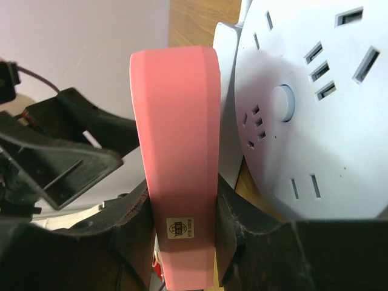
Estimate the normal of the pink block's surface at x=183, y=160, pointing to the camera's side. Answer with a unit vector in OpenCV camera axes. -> x=0.05, y=0.47, z=-0.88
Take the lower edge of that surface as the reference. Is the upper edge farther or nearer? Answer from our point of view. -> Nearer
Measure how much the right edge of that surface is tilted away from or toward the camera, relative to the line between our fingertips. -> Away by 3 deg
